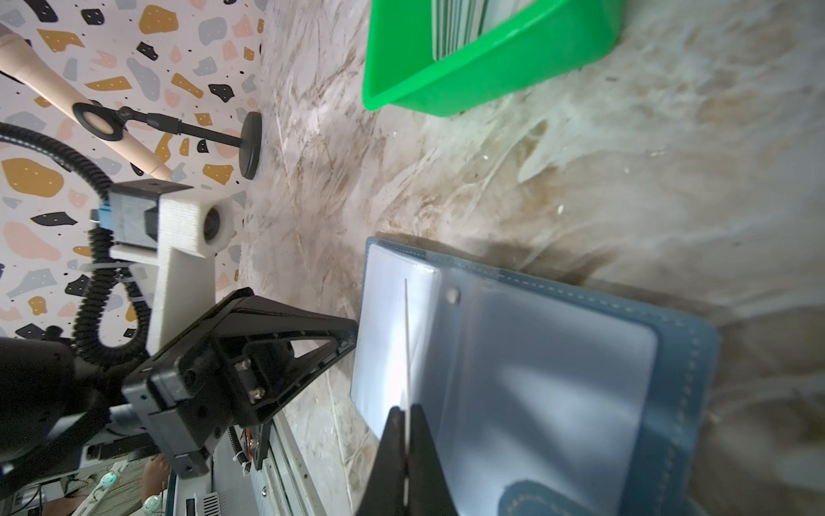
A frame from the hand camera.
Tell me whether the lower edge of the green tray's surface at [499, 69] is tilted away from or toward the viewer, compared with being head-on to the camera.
away from the viewer
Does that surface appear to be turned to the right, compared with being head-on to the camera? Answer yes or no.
yes
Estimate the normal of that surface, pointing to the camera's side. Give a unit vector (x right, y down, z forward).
[0.09, 0.98, 0.18]
